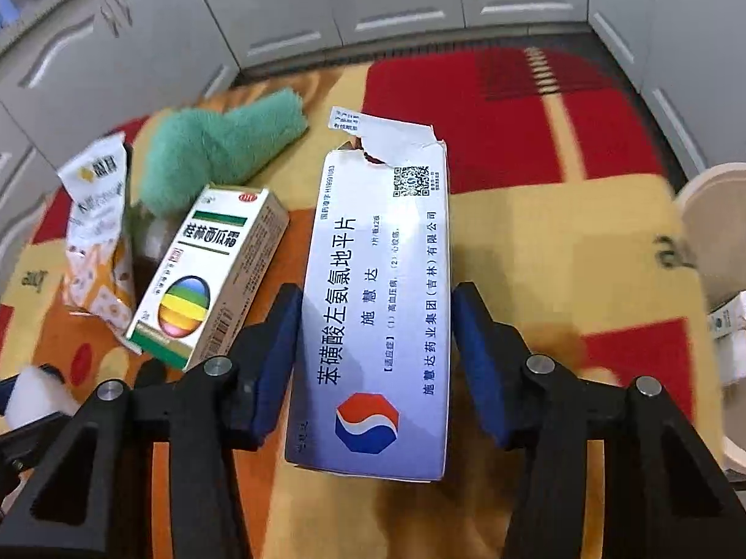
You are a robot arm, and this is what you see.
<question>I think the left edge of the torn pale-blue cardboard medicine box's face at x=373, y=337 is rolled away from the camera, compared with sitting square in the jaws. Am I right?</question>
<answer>yes</answer>
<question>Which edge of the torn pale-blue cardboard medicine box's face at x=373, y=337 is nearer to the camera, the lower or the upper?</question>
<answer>lower</answer>
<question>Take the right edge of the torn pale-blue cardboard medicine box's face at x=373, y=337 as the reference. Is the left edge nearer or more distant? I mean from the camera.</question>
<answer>more distant</answer>
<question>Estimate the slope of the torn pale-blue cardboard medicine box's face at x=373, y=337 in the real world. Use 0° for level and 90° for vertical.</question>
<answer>9 degrees</answer>
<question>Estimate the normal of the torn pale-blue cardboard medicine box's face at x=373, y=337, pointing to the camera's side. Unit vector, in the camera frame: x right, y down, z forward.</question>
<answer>x=-0.18, y=-0.34, z=-0.92</answer>
